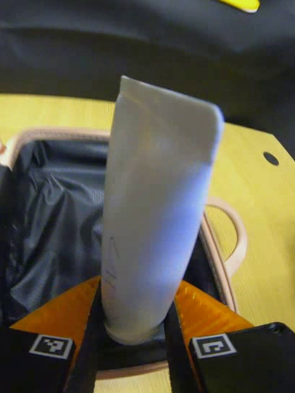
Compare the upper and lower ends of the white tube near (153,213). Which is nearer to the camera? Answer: The upper end
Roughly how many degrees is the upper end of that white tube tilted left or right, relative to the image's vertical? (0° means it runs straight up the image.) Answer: Right by 10°
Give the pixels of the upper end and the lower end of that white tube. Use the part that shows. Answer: (173,80) and (126,344)
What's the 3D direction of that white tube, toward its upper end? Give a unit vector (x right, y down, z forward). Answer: x=0.12, y=-0.90, z=-0.41
